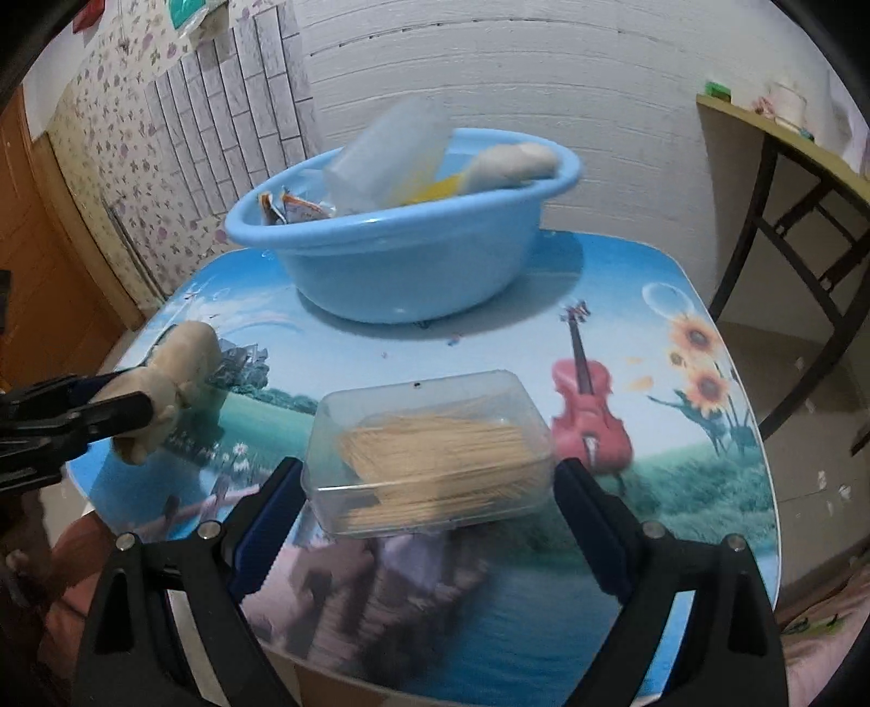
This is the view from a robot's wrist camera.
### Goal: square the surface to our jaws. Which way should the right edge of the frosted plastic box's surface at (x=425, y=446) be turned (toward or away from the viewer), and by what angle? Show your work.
Normal (right, down, forward): x=-0.11, y=-0.84, z=-0.53
Line between the fingertips: x=1.00, y=0.00, z=0.01
Result: Turn it 7 degrees away from the viewer

